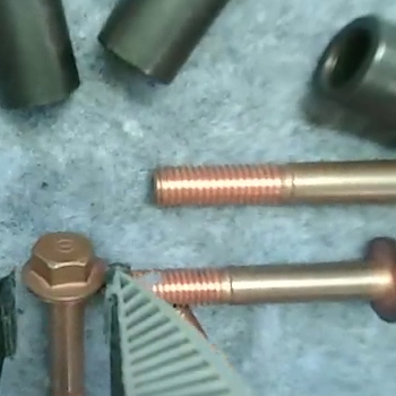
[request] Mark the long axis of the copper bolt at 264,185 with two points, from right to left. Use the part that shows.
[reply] 395,182 and 154,187
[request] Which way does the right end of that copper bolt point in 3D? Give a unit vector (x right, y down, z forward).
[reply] [0.98, -0.01, 0.18]
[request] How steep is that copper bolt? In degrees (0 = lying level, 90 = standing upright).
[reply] 5 degrees
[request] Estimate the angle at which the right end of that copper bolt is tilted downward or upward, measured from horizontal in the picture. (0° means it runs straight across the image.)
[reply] up by 1 degree
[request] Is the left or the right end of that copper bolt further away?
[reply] right
